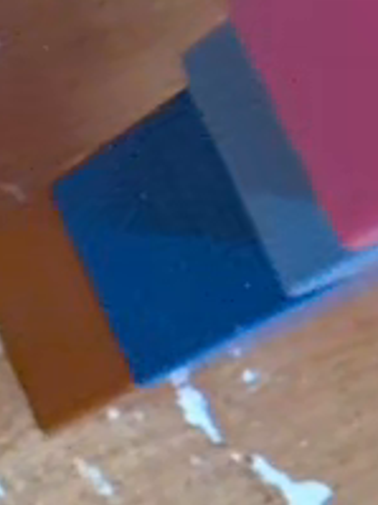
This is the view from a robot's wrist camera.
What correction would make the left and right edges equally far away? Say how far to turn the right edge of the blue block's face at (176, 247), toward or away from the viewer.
Turn it 44° away from the viewer

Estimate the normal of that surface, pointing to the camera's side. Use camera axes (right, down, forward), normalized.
(-0.68, 0.20, -0.71)

